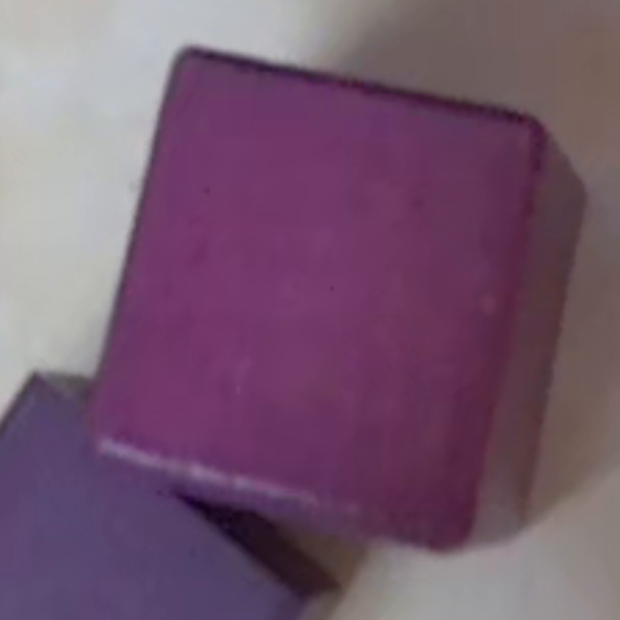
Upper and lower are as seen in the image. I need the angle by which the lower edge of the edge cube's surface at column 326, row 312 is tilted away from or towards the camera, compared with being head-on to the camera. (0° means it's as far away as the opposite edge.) 5° towards the camera
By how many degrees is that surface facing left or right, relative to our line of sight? 14° left
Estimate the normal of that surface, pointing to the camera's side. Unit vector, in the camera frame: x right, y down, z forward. (-0.25, -0.08, -0.96)
